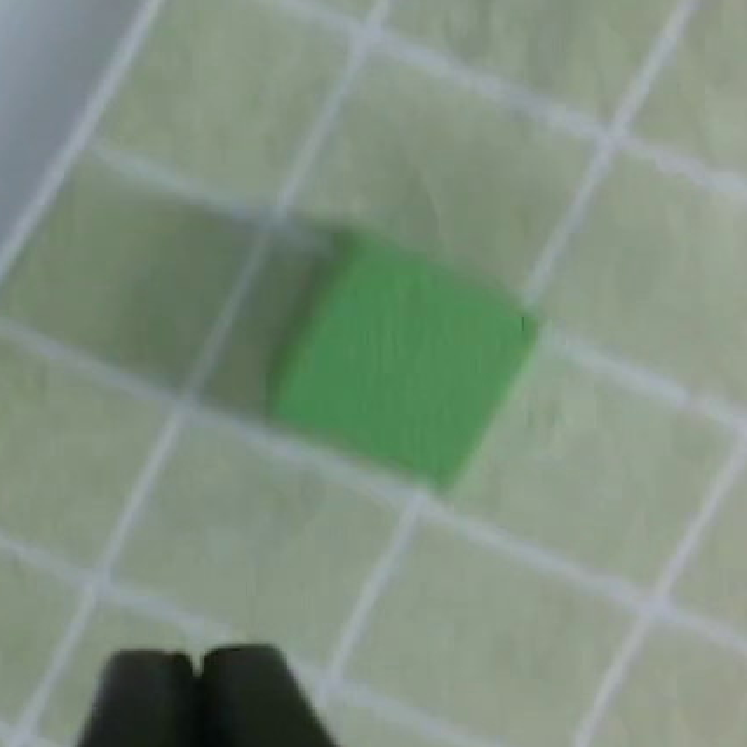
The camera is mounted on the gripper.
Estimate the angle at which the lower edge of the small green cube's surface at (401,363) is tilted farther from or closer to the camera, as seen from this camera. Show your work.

Normal (right, down, forward): x=0.09, y=0.14, z=-0.99
Result: farther by 8°

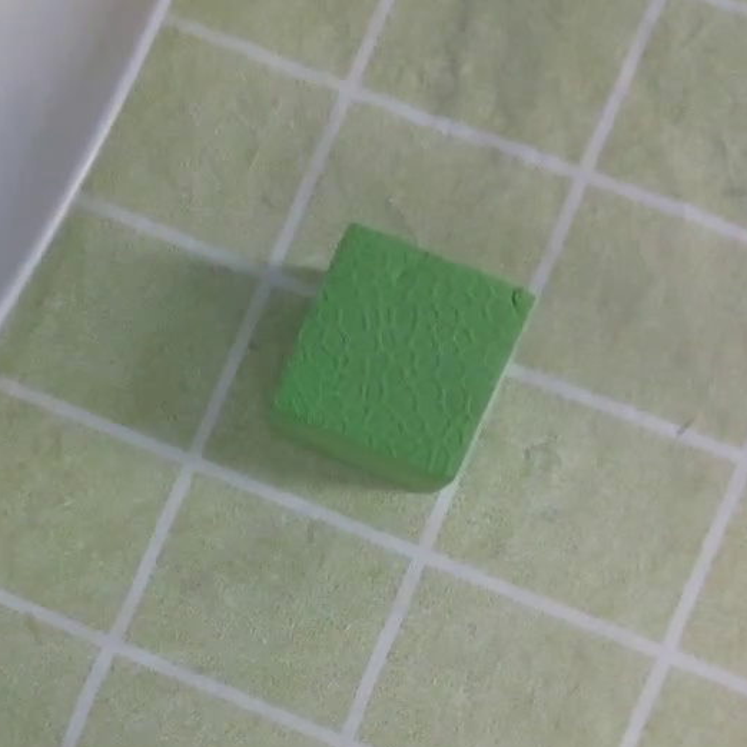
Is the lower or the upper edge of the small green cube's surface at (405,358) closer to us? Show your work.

Normal (right, down, forward): x=0.09, y=-0.19, z=-0.98
Result: lower

